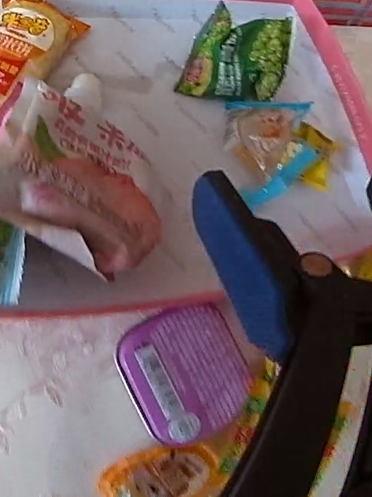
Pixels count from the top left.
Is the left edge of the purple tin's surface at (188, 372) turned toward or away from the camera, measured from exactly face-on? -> Toward.
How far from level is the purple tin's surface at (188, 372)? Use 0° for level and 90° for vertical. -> 1°.
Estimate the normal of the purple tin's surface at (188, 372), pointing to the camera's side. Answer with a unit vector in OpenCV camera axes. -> [0.34, -0.26, -0.90]
